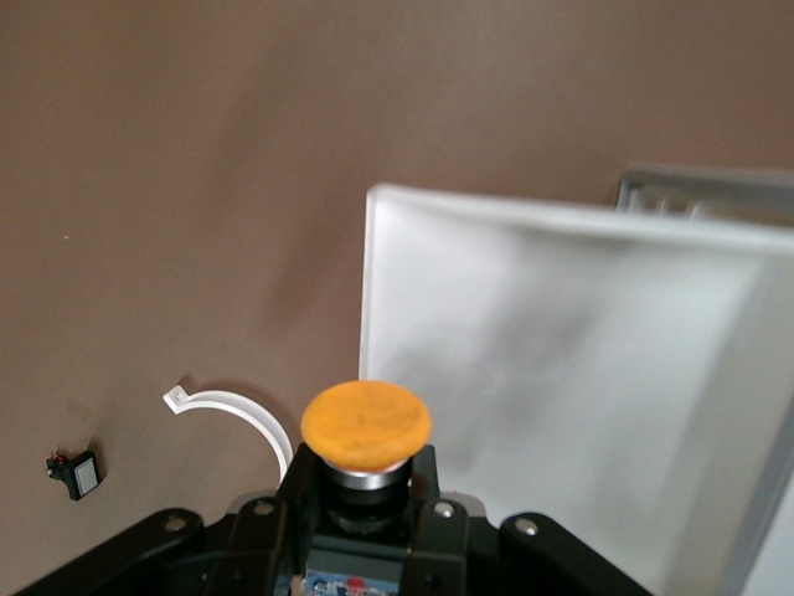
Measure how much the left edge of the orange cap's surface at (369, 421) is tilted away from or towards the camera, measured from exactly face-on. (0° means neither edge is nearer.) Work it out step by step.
Normal (right, down, forward): x=0.07, y=-0.89, z=-0.44
Result: 3° towards the camera
